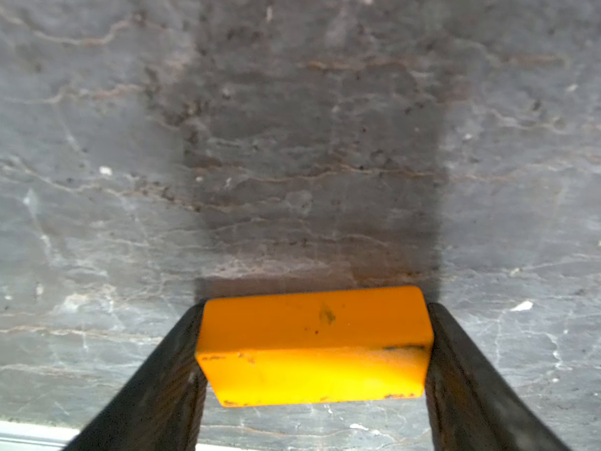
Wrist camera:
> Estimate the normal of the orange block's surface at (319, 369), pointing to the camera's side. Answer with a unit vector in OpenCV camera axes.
(-0.03, 0.70, -0.71)
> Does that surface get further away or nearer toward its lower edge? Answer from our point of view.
Further away
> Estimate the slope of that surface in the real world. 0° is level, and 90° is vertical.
3°
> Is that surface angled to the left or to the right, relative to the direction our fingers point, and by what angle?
0°
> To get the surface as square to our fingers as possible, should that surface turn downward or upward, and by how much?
Turn it up by 4°
